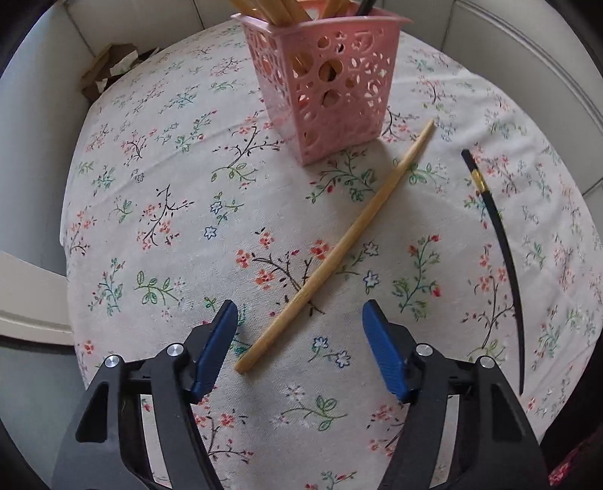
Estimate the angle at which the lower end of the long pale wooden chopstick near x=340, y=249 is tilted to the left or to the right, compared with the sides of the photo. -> To the left by 38°.
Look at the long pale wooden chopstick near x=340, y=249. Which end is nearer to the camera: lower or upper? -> The lower end.
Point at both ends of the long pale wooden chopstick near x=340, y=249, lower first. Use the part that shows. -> x=237, y=372 and x=434, y=121
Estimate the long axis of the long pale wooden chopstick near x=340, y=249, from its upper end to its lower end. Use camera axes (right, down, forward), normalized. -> [-0.63, 0.75, -0.20]
